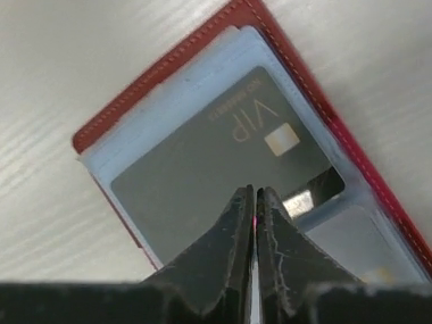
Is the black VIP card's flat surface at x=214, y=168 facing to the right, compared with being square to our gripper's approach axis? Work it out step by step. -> Normal (right, down, forward): (-0.37, 0.23, -0.90)
Fingers: (0.05, -0.80, 0.59)
Result: No.
